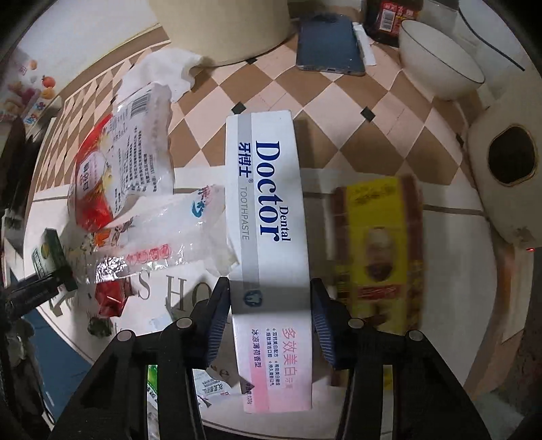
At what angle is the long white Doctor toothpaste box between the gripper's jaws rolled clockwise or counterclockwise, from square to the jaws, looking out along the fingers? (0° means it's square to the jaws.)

counterclockwise by 4 degrees

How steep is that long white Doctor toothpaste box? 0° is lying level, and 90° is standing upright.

0 degrees

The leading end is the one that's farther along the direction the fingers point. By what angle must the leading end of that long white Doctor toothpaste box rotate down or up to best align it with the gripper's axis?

turn it down by 67 degrees

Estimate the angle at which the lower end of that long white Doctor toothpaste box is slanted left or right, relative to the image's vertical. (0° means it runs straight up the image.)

right by 3 degrees

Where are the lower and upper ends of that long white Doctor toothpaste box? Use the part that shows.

column 276, row 413 and column 259, row 111

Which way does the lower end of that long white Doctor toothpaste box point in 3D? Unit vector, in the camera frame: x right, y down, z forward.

x=0.06, y=0.98, z=-0.18

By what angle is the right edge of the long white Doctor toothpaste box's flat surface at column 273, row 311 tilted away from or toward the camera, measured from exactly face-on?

toward the camera by 1 degree

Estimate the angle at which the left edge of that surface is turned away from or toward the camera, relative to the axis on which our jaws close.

away from the camera by 2 degrees

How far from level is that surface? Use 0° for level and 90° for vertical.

6 degrees

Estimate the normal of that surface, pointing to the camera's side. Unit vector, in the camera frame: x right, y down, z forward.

x=-0.02, y=-0.19, z=-0.98

